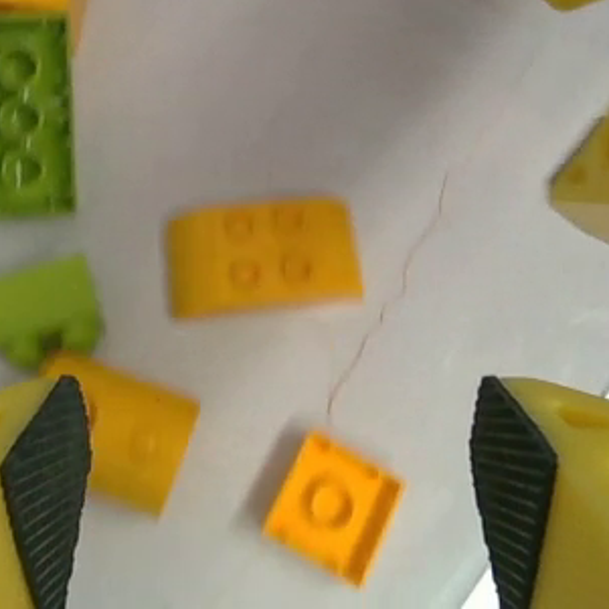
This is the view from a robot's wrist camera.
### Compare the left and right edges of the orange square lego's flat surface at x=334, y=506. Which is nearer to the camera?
left

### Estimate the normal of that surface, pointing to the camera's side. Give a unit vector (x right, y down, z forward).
(0.14, -0.24, -0.96)

